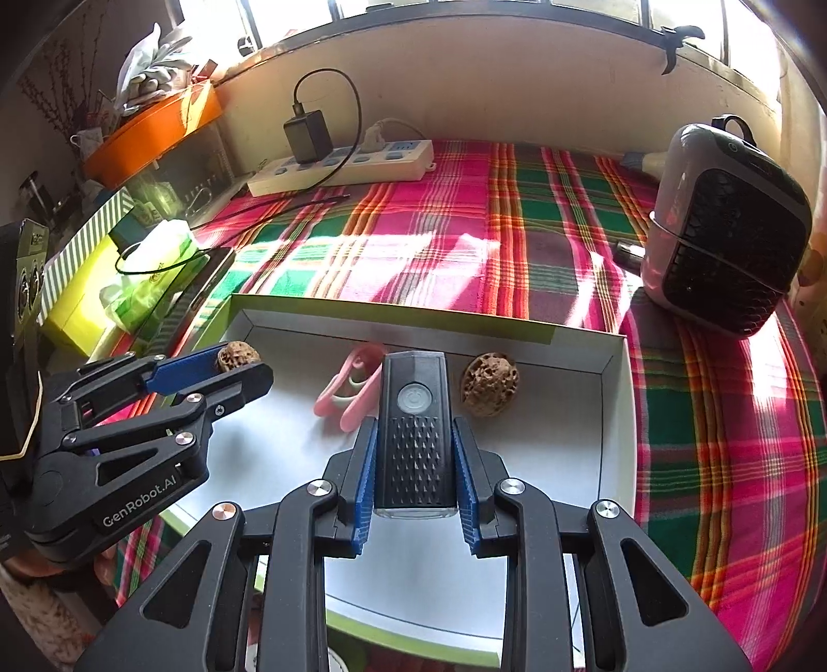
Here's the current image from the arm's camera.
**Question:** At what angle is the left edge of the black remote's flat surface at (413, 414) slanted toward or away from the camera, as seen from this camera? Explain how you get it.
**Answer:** Normal (right, down, forward): x=-0.14, y=-0.65, z=-0.75
Result: Away by 9°.

